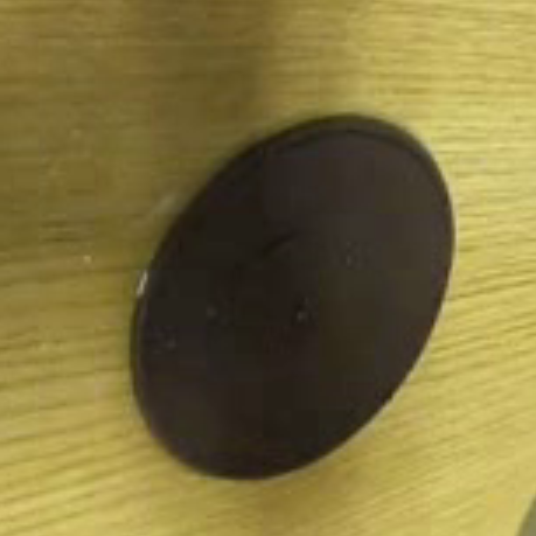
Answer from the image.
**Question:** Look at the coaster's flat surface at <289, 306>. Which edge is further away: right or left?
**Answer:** The right edge.

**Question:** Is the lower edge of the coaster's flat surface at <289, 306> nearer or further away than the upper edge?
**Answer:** Further away.

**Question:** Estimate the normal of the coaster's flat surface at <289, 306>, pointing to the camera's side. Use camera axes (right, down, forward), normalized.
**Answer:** x=0.67, y=0.40, z=-0.62

